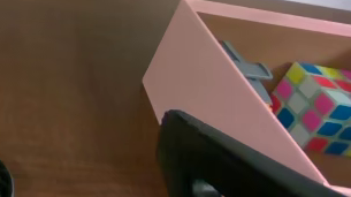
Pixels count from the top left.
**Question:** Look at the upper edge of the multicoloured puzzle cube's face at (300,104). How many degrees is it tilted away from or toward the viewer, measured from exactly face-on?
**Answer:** 2 degrees away from the viewer

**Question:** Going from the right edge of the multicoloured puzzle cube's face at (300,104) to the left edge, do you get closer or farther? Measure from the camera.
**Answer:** farther

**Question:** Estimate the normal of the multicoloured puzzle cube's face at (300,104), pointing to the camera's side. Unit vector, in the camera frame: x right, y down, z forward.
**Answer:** (-0.88, -0.04, -0.47)

